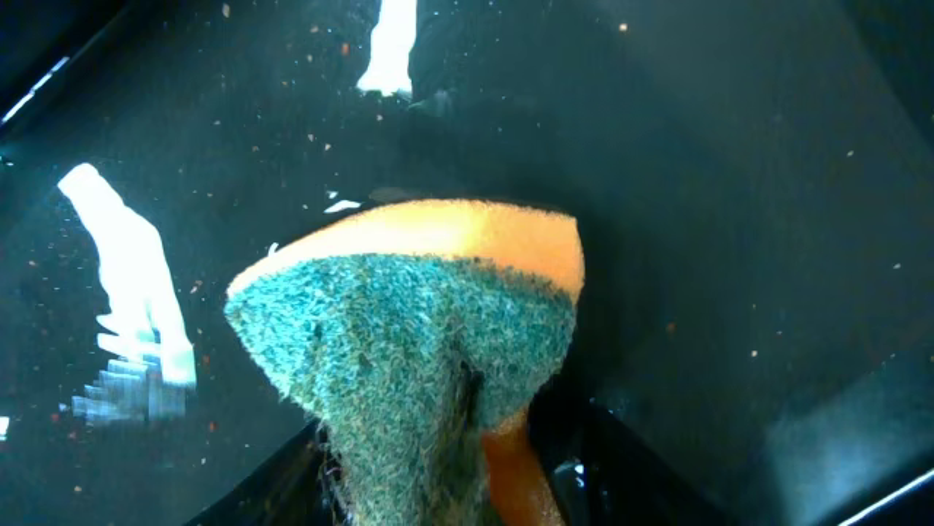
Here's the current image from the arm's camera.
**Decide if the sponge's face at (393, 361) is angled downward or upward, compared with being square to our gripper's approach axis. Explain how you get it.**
Normal (right, down, forward): (-0.03, 0.17, -0.99)
Fingers: (0.00, -0.44, 0.90)
Result: up

